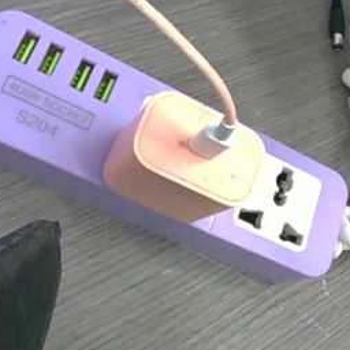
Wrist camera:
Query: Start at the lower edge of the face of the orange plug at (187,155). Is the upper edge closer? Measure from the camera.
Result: no
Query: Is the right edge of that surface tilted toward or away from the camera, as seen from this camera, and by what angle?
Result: away by 18°
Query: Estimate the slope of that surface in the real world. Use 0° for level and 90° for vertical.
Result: 9°
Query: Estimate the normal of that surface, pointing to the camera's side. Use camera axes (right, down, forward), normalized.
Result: [0.28, -0.20, -0.94]
